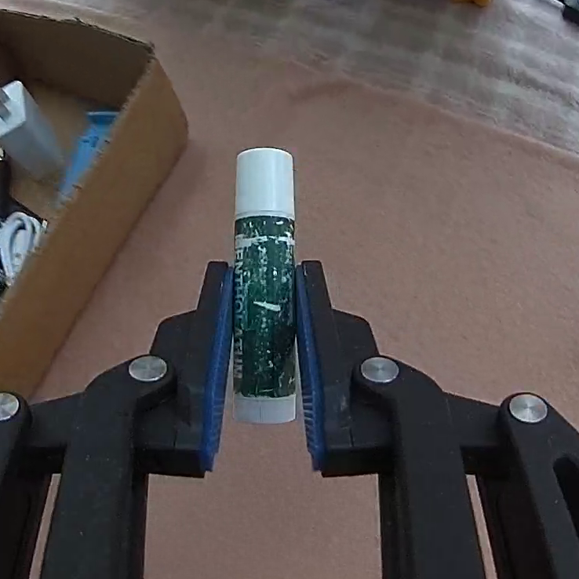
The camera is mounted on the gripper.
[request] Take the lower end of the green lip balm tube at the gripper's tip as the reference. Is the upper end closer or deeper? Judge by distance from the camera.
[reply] deeper
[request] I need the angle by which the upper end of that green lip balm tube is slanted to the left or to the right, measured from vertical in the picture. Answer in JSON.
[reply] {"direction": "none", "degrees": 0}
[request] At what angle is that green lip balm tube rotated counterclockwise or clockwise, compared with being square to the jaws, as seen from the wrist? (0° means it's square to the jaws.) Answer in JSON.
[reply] {"direction": "none", "degrees": 0}
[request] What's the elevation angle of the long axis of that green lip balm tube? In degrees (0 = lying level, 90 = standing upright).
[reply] 6°
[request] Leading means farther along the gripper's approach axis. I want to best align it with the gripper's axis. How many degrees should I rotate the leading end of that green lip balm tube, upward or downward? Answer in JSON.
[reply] {"turn": "down", "degrees": 49}
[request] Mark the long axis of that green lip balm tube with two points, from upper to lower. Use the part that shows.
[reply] (265, 147) and (264, 424)
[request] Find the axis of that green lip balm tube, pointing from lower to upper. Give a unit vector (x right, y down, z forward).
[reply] (-0.01, -0.98, 0.18)
